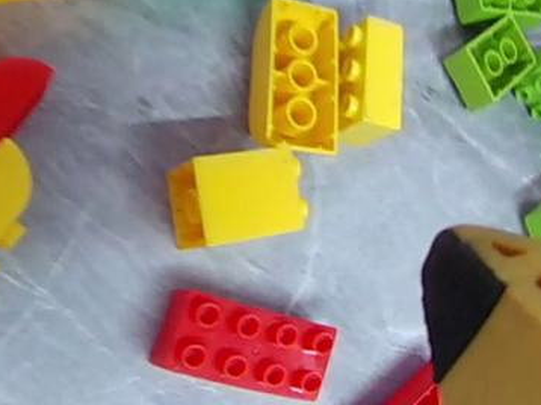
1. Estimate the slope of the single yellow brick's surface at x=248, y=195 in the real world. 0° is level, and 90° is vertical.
1°
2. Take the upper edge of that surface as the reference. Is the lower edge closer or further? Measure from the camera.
closer
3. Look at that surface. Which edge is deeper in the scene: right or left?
the right edge
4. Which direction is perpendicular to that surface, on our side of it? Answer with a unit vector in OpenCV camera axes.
(0.44, -0.14, -0.89)
